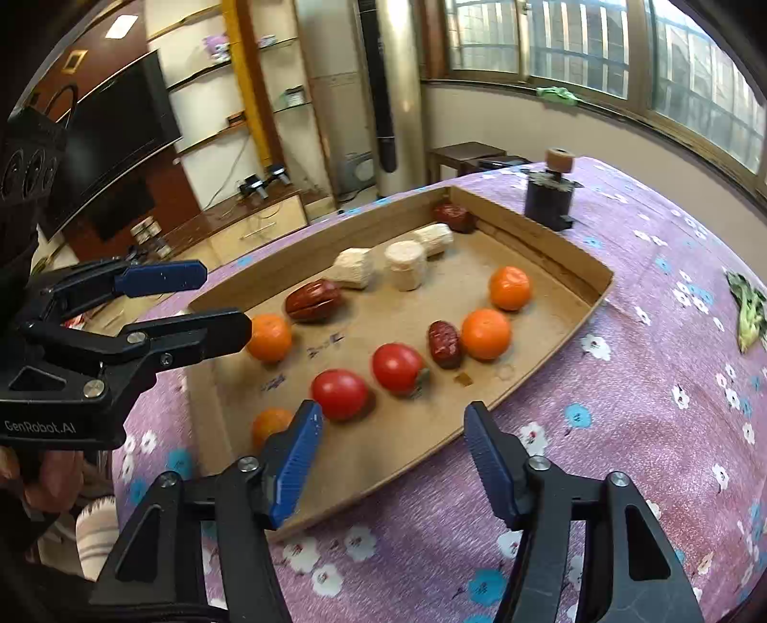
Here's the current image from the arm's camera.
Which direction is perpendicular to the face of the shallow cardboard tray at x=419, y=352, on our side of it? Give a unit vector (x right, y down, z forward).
(-0.12, -0.68, -0.73)

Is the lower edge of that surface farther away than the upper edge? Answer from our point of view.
no

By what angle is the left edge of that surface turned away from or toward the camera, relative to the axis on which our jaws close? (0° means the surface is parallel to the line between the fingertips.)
6 degrees away

